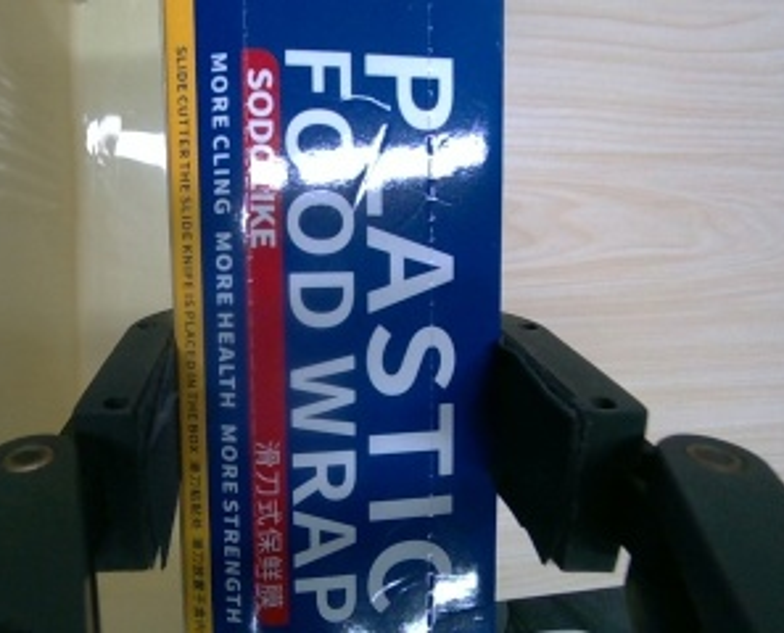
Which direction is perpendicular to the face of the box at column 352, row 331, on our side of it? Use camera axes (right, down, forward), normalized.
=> x=0.30, y=0.06, z=-0.95
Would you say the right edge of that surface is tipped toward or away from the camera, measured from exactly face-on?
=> Away from the camera
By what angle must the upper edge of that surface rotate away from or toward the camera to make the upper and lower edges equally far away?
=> Turn it away from the camera by 5 degrees
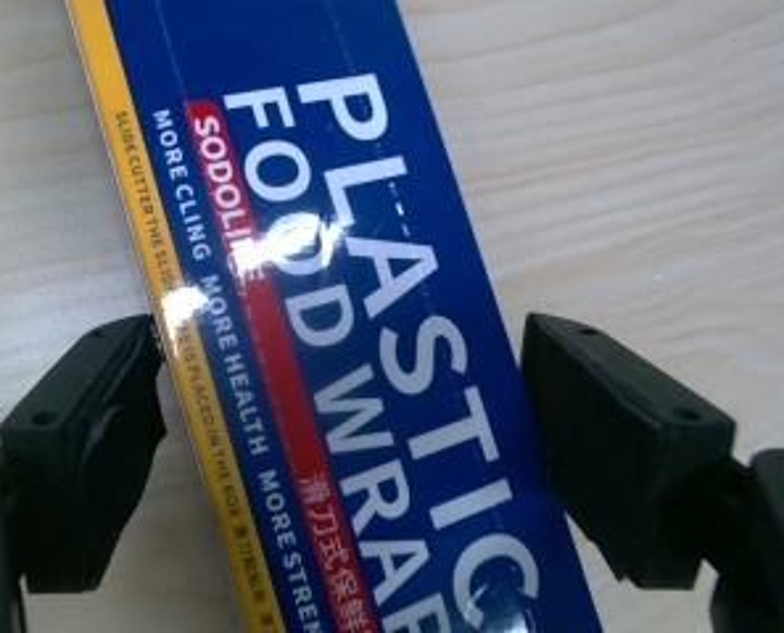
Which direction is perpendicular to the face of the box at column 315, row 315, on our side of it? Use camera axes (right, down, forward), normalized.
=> x=0.38, y=-0.16, z=-0.91
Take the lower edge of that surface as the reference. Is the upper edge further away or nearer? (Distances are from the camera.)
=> Further away
